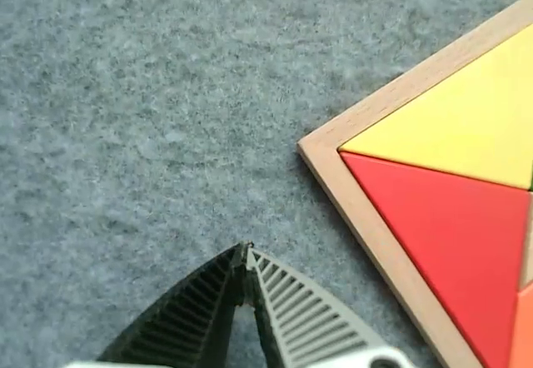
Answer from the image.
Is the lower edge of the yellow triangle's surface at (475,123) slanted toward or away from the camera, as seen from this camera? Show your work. Normal (right, down, forward): x=0.03, y=-0.17, z=-0.99
Result: Toward
